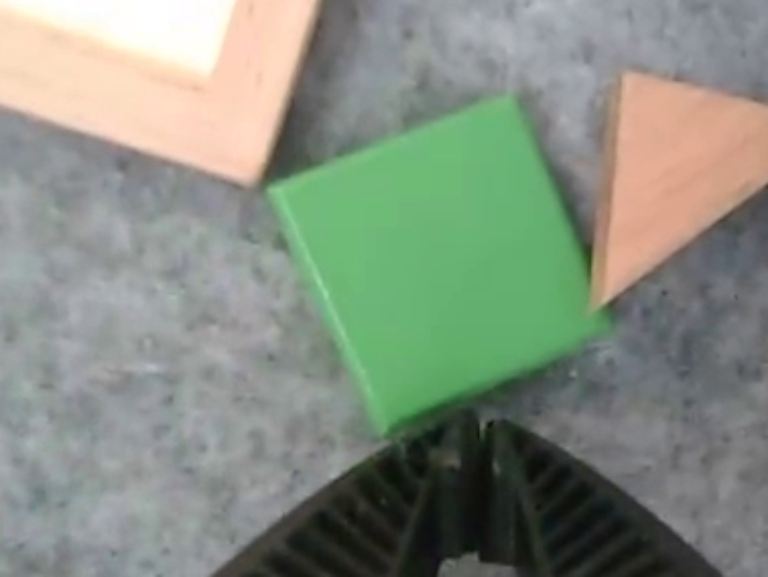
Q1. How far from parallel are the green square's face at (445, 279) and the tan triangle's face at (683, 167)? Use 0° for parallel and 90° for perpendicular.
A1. 2°

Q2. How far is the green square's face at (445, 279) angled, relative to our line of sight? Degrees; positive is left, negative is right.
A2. -7

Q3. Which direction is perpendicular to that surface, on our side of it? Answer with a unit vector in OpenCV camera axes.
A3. x=0.05, y=-0.01, z=-1.00

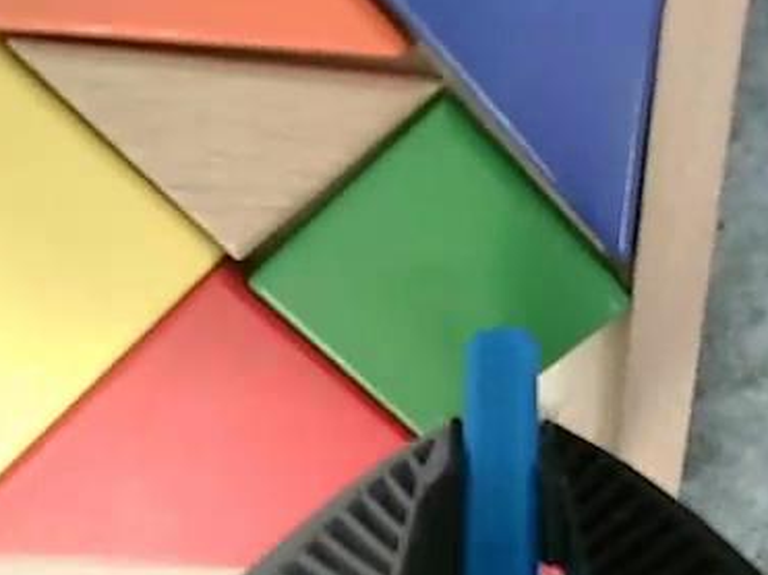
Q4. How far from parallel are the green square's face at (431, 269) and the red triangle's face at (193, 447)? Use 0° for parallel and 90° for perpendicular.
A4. 4°

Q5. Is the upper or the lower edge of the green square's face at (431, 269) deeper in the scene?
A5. the lower edge

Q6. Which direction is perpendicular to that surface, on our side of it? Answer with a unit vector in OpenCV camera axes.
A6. x=-0.12, y=0.35, z=-0.93

